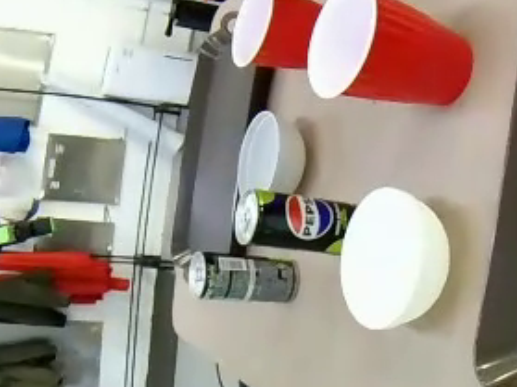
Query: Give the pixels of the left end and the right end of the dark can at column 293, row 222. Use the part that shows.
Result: column 235, row 214 and column 351, row 231
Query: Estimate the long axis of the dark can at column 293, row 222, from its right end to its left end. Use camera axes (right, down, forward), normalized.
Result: (-0.94, -0.15, -0.30)
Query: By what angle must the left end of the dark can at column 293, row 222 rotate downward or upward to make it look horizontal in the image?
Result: Turn it 8 deg down.
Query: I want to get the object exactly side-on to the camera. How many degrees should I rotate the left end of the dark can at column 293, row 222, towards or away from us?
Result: Turn it 21 deg away from us.
